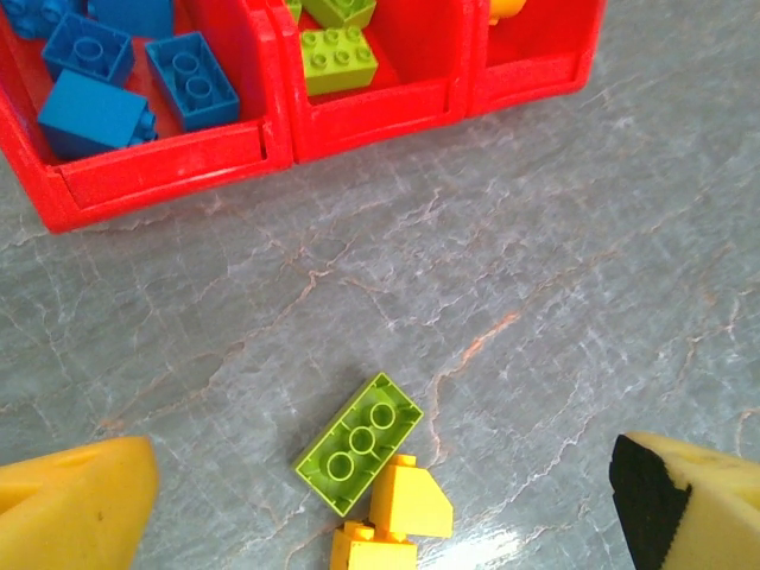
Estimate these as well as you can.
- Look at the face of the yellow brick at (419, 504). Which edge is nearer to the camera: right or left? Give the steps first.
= Normal (right, down, forward): (0.32, -0.28, -0.90)
Result: The left edge.
